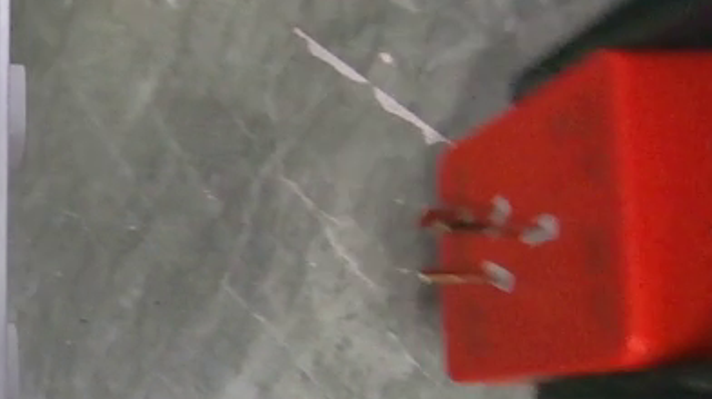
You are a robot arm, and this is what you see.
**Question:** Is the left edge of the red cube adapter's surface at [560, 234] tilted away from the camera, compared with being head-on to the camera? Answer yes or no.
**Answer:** Yes

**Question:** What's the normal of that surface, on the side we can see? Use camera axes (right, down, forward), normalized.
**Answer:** (-0.92, -0.02, -0.40)

